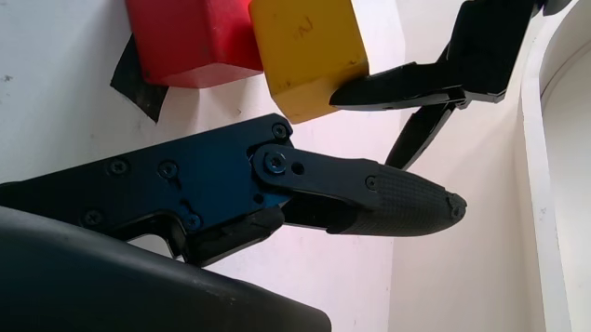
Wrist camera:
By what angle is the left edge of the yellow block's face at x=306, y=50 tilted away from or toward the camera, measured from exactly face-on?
Away from the camera by 5°
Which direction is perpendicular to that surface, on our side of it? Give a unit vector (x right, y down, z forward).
x=-0.11, y=0.10, z=-0.99
